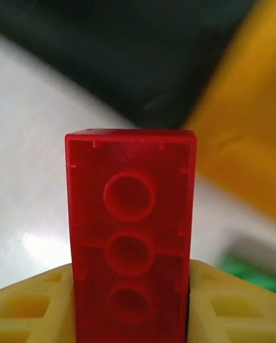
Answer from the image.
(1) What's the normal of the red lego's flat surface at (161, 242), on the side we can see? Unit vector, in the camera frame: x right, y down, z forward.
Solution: (-0.11, 0.15, -0.98)
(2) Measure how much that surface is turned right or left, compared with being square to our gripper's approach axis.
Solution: 9° left
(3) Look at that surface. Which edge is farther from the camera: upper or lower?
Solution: lower
